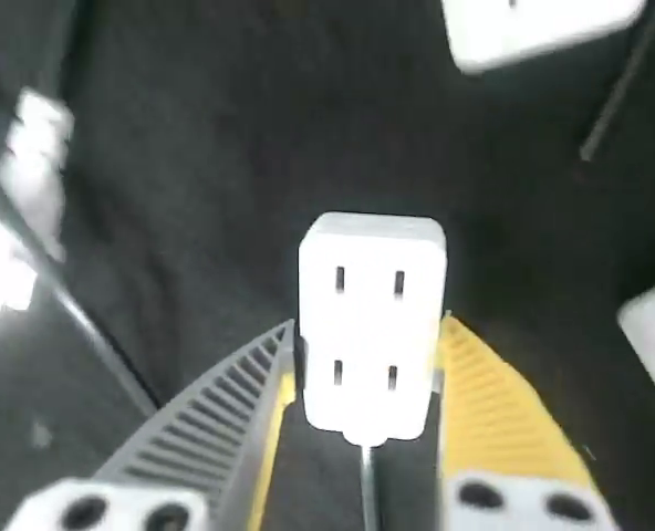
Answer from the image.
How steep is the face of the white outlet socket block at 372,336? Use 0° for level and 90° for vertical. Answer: 3°
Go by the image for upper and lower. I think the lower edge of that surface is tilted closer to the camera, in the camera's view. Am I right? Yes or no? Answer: no
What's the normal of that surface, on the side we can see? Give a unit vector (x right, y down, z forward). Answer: x=-0.14, y=0.36, z=-0.92
